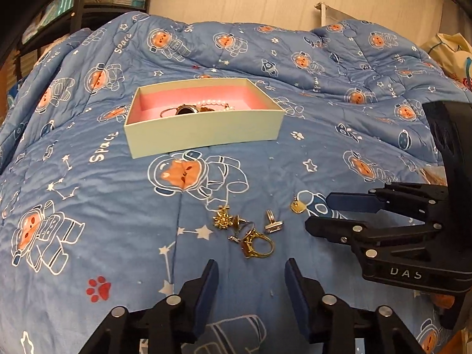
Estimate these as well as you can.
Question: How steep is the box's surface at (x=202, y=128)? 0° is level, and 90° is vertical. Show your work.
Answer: Normal (right, down, forward): x=0.32, y=0.66, z=-0.68
Up: x=0.12, y=-0.78, z=-0.61
Result: 86 deg

